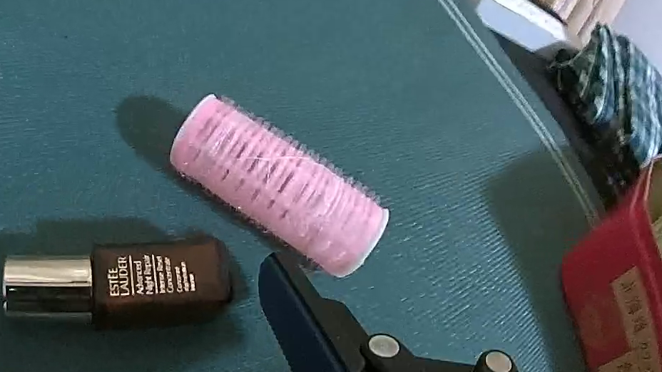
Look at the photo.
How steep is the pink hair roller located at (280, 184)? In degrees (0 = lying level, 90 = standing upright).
1 degree
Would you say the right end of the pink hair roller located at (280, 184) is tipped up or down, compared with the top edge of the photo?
down
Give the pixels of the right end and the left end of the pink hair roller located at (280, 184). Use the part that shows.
(372, 251) and (185, 118)
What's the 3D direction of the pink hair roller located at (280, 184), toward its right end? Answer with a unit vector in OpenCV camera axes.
[0.81, 0.57, 0.15]
